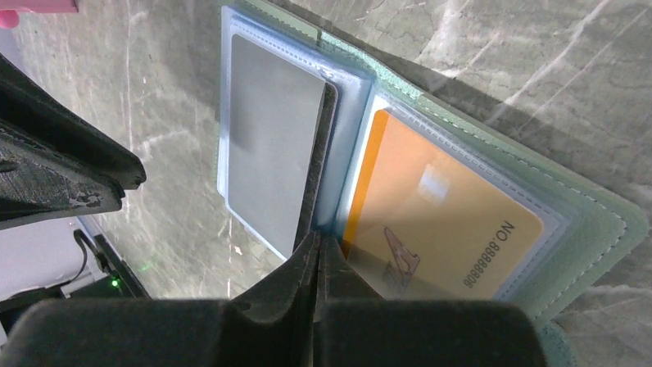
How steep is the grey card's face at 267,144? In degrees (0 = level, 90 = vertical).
1 degree.
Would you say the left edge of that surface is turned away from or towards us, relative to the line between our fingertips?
Away from us.
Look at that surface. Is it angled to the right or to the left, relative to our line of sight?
To the left.
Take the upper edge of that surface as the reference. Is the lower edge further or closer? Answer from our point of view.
Further.
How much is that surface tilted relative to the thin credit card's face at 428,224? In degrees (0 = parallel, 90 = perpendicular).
2 degrees.
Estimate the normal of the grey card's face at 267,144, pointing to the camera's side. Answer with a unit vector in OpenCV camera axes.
(-0.68, 0.30, -0.66)
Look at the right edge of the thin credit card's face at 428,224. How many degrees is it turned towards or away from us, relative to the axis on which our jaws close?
Towards us by 43 degrees.
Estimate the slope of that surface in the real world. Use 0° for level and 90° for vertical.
2 degrees.
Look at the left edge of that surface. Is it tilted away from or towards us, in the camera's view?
Away from us.
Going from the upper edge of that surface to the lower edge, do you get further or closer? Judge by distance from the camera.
Further.
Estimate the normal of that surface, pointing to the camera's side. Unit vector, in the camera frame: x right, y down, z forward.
(-0.70, 0.29, -0.65)
